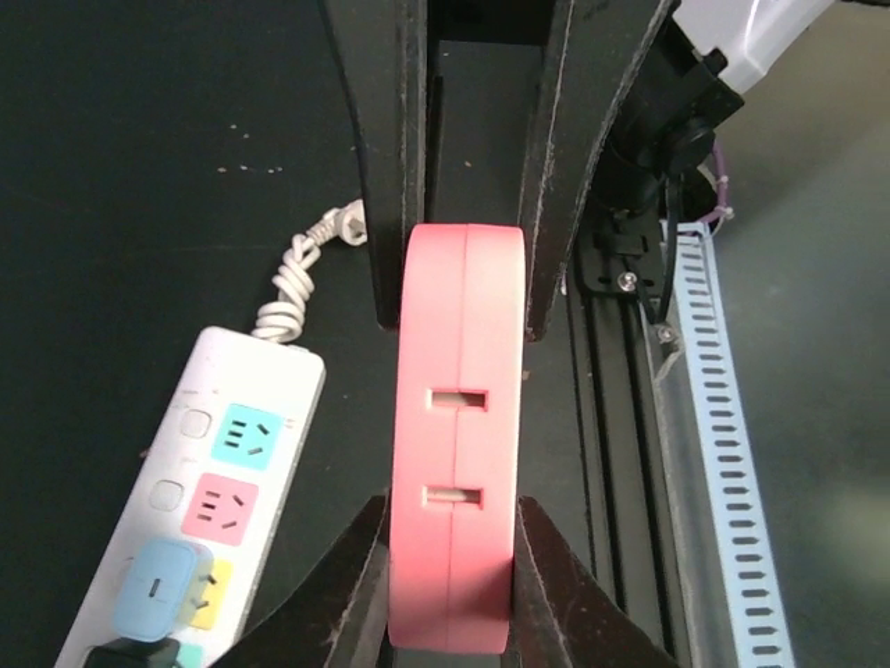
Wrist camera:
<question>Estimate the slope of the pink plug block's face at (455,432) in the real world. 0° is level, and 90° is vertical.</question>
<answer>22°</answer>
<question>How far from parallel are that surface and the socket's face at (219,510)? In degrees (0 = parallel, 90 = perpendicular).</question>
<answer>22°</answer>
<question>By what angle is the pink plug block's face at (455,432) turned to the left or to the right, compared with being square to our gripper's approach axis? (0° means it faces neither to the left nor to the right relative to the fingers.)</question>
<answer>0°</answer>
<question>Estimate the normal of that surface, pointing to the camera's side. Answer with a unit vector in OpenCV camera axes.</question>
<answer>x=-0.02, y=-0.05, z=-1.00</answer>
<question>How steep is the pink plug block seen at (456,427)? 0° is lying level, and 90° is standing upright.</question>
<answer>19°</answer>
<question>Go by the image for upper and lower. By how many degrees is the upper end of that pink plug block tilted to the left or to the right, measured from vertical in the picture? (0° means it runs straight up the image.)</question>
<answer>0°</answer>
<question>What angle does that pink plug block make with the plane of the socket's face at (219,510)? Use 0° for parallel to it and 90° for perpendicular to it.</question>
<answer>19°</answer>
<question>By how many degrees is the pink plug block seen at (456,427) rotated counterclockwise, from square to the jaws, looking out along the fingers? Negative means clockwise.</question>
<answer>0</answer>
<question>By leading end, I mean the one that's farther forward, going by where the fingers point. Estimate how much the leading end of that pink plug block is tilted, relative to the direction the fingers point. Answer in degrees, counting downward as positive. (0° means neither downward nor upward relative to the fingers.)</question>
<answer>-62</answer>
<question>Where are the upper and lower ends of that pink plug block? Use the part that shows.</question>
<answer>(456,225) and (457,652)</answer>
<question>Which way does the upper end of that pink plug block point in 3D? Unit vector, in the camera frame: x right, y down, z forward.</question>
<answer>x=0.00, y=-1.00, z=0.05</answer>
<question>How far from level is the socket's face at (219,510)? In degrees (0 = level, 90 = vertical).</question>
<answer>2°</answer>
